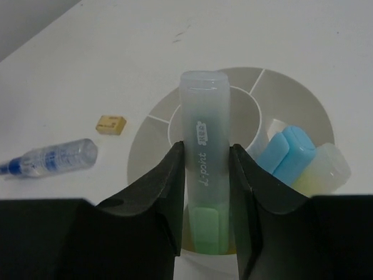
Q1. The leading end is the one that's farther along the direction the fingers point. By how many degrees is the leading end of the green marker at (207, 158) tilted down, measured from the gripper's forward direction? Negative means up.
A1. -60

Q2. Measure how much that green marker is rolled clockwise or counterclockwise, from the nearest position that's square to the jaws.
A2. 2° counterclockwise

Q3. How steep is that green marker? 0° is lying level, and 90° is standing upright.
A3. 56°

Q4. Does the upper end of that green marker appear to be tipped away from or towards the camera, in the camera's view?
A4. towards

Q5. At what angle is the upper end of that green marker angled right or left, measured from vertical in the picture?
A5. 3° left

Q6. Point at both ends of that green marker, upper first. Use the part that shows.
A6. (203, 70) and (212, 254)

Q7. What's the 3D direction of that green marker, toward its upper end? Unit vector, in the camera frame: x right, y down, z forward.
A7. [-0.08, -0.91, -0.41]

